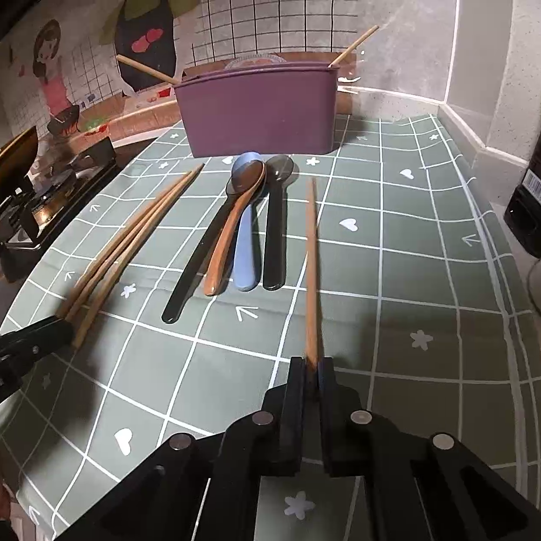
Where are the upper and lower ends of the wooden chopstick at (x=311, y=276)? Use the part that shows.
(x=311, y=177) and (x=312, y=374)

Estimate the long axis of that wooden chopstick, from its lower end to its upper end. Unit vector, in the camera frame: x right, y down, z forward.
x=0.09, y=-0.74, z=0.66

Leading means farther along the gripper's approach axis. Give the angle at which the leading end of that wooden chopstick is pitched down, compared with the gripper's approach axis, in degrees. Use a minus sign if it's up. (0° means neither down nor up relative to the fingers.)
-39

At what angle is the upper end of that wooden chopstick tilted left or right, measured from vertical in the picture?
0°.

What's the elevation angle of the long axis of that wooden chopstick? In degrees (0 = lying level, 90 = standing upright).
1°.

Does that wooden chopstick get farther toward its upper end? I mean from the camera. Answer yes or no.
Yes.

